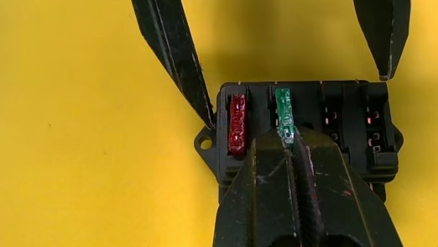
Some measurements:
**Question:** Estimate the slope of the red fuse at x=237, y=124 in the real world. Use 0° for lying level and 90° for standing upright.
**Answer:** 1°

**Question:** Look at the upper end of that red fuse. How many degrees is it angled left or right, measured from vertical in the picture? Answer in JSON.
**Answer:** {"direction": "right", "degrees": 3}

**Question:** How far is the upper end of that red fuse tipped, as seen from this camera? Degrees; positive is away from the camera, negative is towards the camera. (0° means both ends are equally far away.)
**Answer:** 16

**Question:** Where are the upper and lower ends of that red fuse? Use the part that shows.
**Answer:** x=239, y=94 and x=235, y=155

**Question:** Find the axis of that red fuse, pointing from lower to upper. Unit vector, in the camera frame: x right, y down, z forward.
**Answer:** [0.07, -0.96, 0.28]

